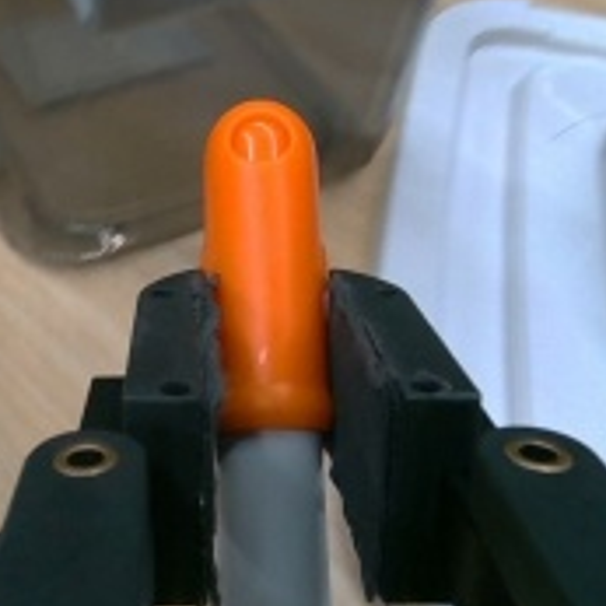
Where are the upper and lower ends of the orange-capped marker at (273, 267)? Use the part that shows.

(274, 101) and (272, 431)

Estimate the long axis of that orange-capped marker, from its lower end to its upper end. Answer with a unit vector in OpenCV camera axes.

x=-0.01, y=-0.90, z=0.43

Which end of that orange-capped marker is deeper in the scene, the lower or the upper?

Upper.

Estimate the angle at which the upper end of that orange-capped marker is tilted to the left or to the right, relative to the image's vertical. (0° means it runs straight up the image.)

0°.

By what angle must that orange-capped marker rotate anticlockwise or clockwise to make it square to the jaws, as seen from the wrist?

Turn it 3° anticlockwise.

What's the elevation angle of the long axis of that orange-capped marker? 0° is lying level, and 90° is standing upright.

14°.

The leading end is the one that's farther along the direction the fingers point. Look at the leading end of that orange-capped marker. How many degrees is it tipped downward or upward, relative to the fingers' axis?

46° up.

